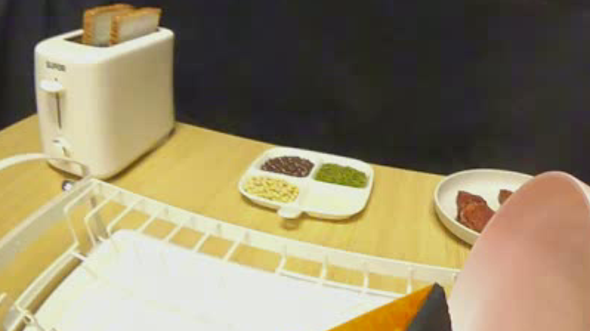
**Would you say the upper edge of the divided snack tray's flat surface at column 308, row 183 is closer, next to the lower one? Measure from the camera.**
Nope.

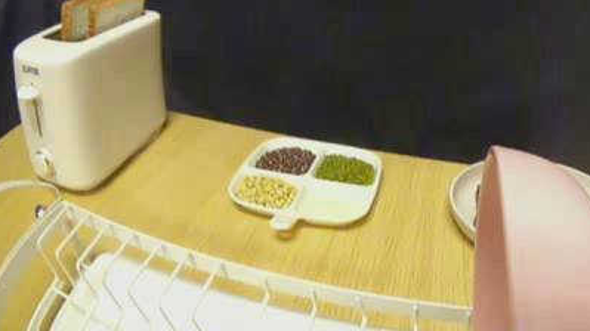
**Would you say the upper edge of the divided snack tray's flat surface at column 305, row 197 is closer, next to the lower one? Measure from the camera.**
Nope.

